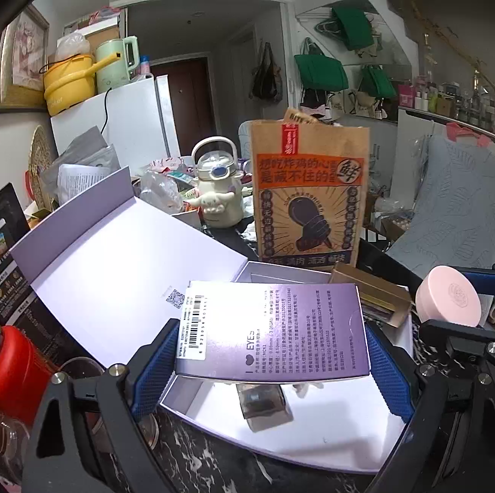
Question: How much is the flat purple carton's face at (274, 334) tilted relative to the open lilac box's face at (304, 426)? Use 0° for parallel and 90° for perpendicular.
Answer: 17 degrees.

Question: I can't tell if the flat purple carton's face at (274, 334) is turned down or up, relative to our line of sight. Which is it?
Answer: Up.

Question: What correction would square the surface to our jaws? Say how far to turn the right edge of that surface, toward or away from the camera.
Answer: 0 degrees.

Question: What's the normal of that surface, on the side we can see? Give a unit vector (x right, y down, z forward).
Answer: x=-0.06, y=-0.61, z=-0.79

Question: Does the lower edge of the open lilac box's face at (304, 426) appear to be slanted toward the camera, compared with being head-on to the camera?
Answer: Yes.

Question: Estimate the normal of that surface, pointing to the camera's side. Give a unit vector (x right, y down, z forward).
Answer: x=-0.13, y=-0.81, z=-0.57

